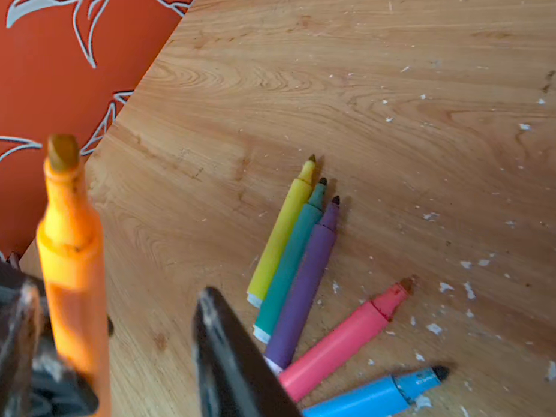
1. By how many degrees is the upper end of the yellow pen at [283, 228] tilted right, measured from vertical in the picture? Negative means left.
23
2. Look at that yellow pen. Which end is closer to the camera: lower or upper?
Lower.
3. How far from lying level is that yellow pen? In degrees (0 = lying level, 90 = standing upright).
1 deg.
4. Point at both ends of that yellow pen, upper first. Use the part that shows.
[313, 155] and [250, 304]
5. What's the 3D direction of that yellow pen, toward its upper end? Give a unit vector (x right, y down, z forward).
x=0.43, y=-0.87, z=0.26
